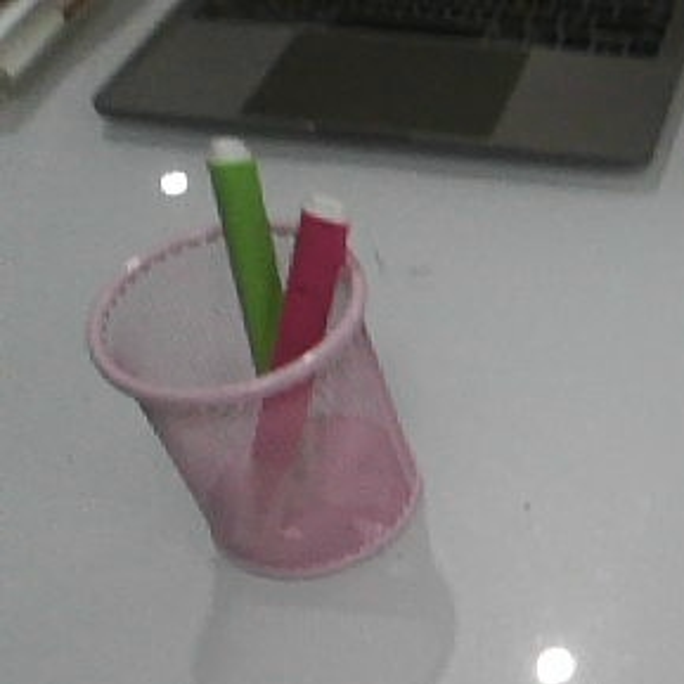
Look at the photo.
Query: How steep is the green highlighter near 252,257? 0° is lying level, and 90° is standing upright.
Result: 63°
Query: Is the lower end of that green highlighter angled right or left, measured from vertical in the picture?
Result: Right
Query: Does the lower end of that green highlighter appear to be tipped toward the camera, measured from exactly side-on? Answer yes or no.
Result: No
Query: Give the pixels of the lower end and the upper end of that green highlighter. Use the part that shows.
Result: 271,371 and 231,138
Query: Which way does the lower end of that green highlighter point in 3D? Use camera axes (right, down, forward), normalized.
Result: x=0.10, y=0.96, z=0.25
